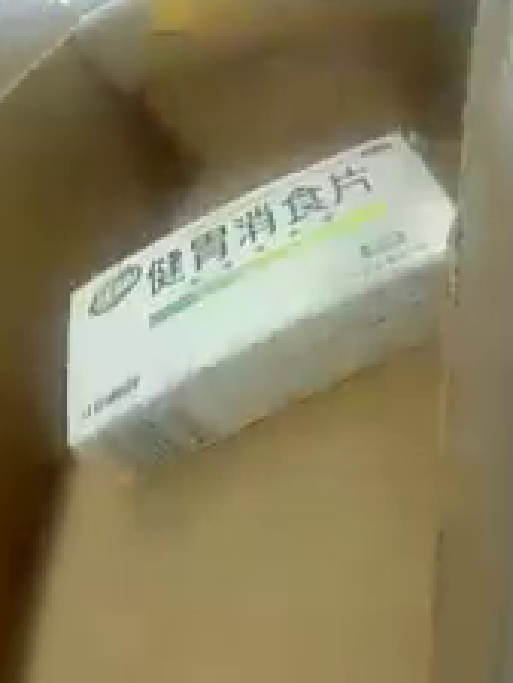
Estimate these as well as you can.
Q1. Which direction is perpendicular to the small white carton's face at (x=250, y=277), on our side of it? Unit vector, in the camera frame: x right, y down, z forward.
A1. x=-0.40, y=-0.59, z=-0.70

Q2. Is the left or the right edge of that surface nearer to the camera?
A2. Right

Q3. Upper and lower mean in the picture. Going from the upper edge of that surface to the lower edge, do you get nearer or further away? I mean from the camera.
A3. Nearer

